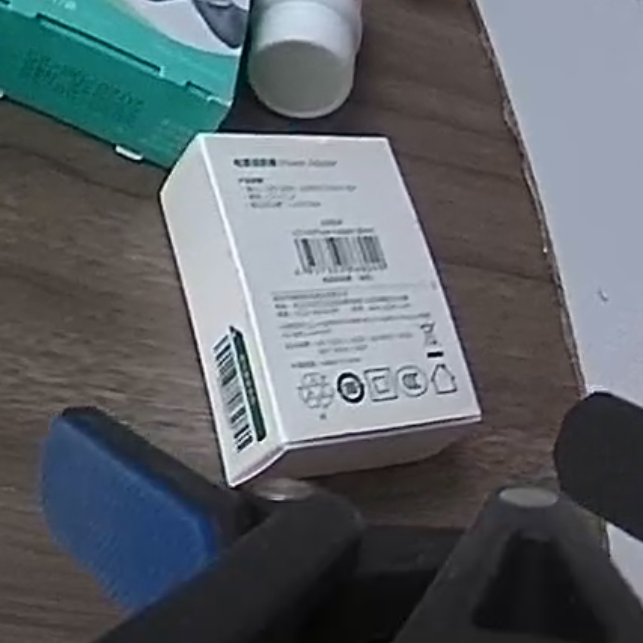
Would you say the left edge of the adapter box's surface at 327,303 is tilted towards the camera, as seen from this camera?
yes
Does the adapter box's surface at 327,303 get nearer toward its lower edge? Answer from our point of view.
yes
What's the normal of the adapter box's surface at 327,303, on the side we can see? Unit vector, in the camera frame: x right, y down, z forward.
x=0.50, y=-0.44, z=-0.75
